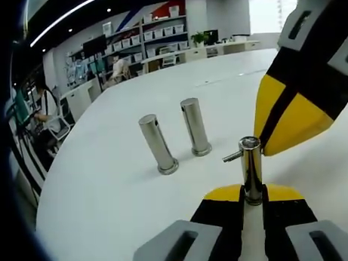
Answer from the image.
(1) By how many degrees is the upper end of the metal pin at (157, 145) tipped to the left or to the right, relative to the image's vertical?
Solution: 26 degrees left
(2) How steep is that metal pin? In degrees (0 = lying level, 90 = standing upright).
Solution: 89 degrees
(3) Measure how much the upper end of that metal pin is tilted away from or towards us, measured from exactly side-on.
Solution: 32 degrees towards
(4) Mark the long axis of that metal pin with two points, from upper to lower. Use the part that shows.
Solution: (144, 115) and (172, 173)
